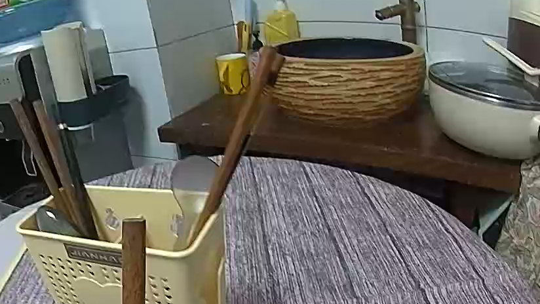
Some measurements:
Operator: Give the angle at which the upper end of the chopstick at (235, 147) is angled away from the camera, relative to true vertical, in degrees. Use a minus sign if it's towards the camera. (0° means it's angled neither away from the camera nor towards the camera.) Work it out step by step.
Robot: Ends: upper (274, 48); lower (193, 245)
Axis, lower to upper (right, down, forward): [0.40, -0.89, -0.21]
Up: [-0.06, -0.92, -0.39]
Result: 6
